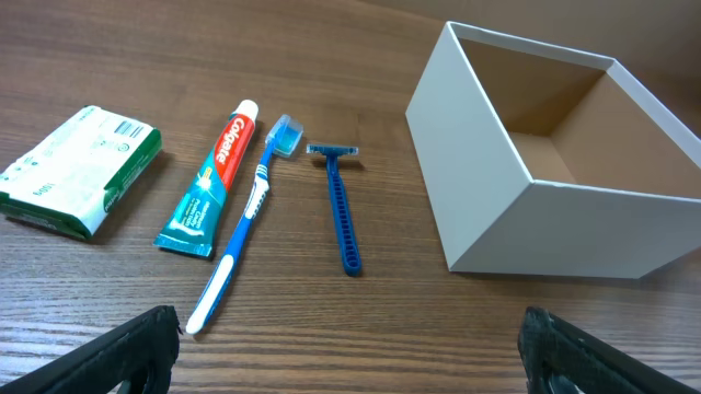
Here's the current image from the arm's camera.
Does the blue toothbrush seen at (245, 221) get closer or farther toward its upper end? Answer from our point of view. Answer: farther
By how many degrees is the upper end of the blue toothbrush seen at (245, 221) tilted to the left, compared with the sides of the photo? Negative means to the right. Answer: -23
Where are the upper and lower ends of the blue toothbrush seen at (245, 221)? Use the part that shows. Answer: (291, 117) and (196, 335)
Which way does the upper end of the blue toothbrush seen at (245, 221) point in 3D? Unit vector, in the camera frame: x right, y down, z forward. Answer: (0.15, -0.73, 0.66)
